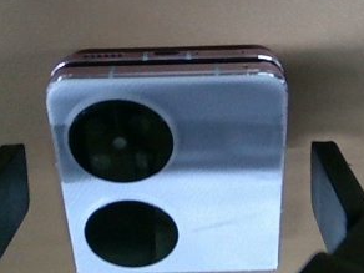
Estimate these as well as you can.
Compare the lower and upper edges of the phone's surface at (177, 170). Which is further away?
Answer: The lower edge
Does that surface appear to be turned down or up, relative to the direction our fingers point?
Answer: Down
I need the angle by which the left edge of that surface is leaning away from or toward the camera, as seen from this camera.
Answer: 1 degree away from the camera
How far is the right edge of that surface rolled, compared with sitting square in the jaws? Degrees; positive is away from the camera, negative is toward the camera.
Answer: 1
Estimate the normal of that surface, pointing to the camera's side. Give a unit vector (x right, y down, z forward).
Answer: (-0.01, 0.62, -0.78)
